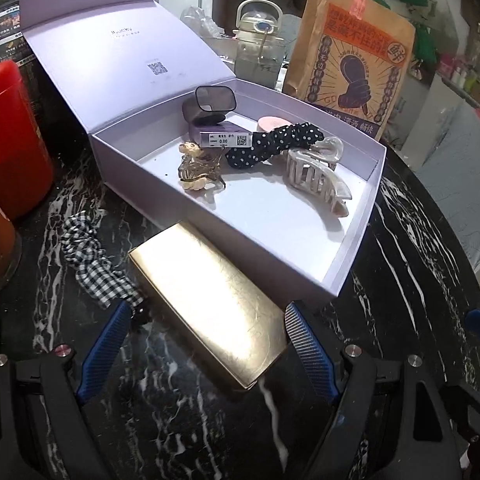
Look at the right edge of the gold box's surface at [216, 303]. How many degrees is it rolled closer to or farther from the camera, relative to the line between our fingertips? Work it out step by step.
Normal (right, down, forward): [0.15, -0.56, -0.81]
Line between the fingertips: [0.99, 0.01, 0.15]
Result: farther from the camera by 1°
